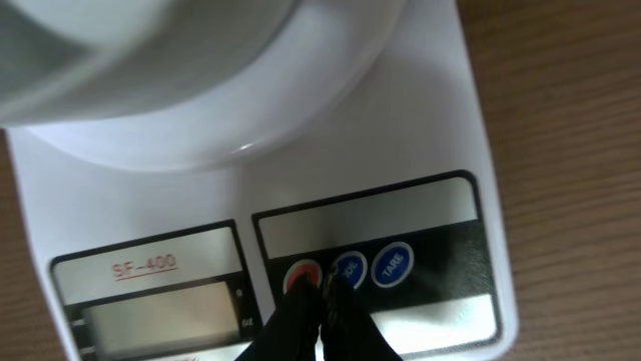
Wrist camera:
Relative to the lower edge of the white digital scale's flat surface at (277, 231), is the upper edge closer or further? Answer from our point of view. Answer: closer
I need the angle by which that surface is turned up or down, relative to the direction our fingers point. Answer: 19° up
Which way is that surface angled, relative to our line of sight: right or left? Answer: left
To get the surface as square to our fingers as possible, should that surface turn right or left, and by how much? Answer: turn it 5° right
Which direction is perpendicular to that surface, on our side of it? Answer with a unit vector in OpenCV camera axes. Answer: x=-0.09, y=0.11, z=-0.99
